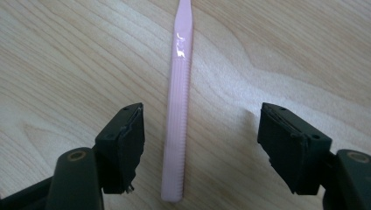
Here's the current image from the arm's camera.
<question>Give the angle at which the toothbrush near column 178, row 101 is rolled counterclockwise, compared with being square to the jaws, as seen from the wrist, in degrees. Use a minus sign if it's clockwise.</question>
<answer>-5</answer>
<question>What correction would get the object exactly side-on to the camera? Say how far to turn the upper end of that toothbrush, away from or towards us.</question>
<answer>turn it towards us by 4°</answer>
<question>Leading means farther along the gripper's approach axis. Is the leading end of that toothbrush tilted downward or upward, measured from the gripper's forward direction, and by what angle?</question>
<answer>up by 70°</answer>
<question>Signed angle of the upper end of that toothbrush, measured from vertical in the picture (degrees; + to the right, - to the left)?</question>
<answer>5</answer>
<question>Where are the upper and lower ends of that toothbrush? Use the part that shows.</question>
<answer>column 186, row 0 and column 170, row 201</answer>
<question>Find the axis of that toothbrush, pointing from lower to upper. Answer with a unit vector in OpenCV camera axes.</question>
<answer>x=0.08, y=-1.00, z=0.04</answer>
